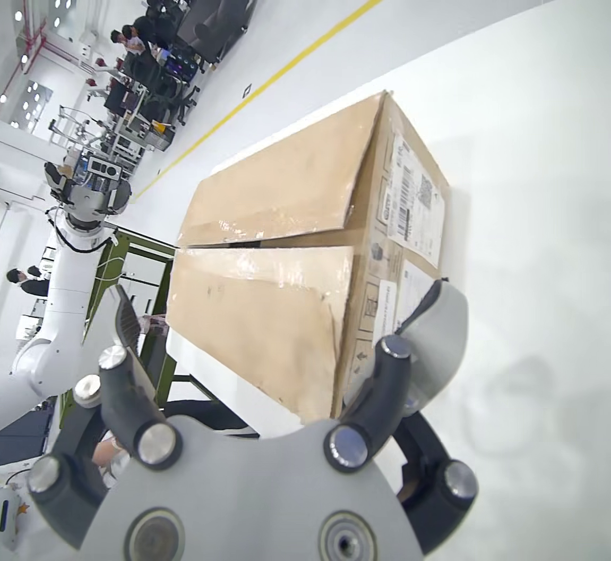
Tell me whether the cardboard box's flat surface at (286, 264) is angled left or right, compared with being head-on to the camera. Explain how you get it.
Normal (right, down, forward): x=-0.61, y=-0.15, z=-0.78
Result: left

